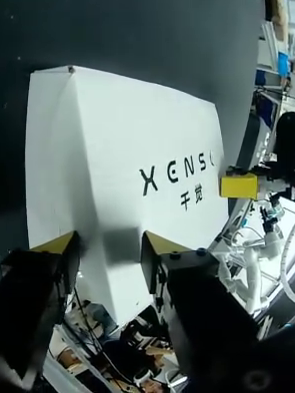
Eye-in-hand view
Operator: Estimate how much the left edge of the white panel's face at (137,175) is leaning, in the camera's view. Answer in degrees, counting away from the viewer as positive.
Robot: -49
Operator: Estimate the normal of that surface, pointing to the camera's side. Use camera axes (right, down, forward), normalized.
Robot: [0.78, 0.06, -0.62]
